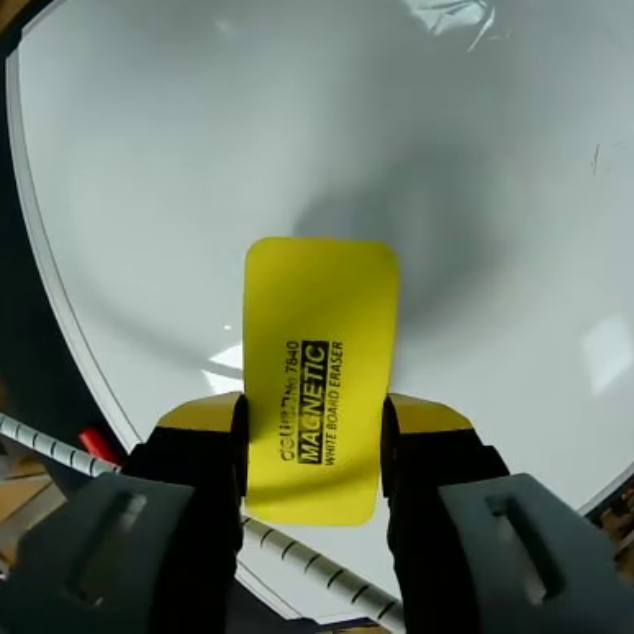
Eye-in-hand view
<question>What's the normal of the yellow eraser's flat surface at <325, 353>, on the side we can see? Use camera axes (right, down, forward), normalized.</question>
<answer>x=-0.02, y=0.08, z=-1.00</answer>
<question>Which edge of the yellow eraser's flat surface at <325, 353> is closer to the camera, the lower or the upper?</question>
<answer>the upper edge</answer>
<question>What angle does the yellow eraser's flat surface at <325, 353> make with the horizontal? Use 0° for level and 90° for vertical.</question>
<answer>7°</answer>
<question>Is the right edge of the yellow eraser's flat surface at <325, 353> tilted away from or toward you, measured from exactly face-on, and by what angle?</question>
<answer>0°</answer>
